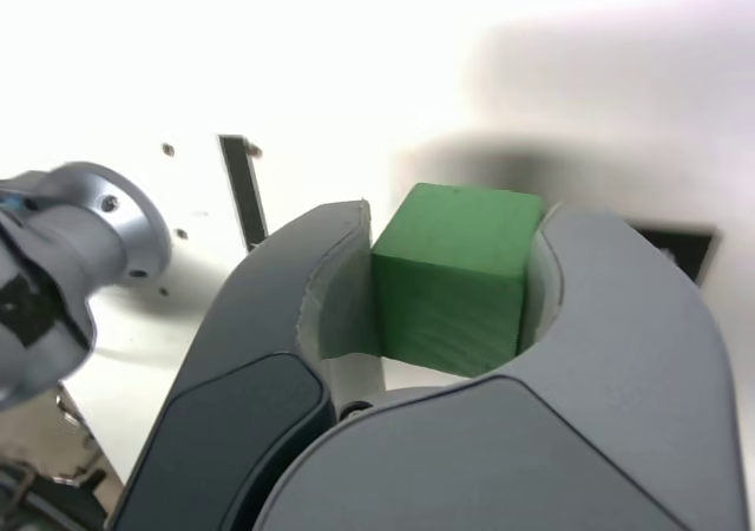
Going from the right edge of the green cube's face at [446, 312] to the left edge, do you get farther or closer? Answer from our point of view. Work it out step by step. Normal (right, down, forward): (-0.33, 0.55, -0.77)
Result: farther
